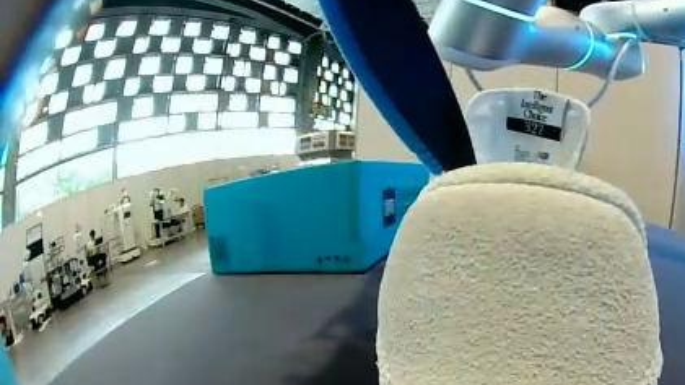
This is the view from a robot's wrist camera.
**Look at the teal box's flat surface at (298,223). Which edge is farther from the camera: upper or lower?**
Lower.

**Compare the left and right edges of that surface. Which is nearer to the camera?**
Right.

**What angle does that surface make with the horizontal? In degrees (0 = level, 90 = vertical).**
88 degrees.

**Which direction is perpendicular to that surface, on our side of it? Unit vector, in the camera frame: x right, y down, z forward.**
[-0.45, 0.11, -0.89]

